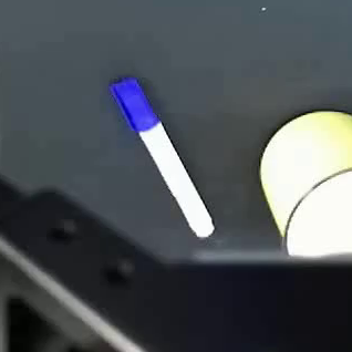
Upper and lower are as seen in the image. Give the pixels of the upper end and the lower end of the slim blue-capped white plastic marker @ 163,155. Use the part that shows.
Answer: 120,78 and 209,235
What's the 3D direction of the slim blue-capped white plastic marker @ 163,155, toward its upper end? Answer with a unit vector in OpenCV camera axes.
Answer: (-0.41, -0.73, -0.54)
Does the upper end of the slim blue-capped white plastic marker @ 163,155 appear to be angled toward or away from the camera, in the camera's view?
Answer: toward the camera
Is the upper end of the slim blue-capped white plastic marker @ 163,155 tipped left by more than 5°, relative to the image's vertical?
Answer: yep
